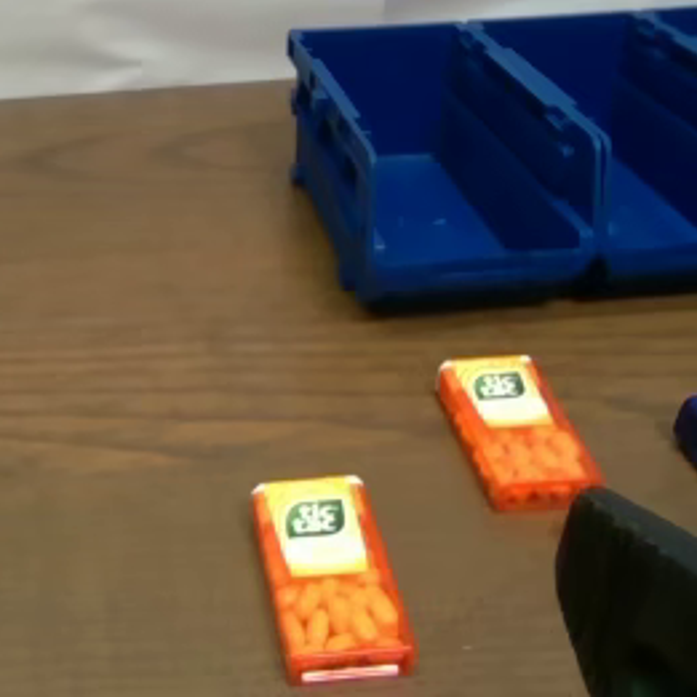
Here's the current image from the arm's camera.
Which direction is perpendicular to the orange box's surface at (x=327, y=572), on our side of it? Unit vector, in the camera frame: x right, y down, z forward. [0.07, -0.74, -0.67]
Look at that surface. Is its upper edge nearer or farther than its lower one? farther
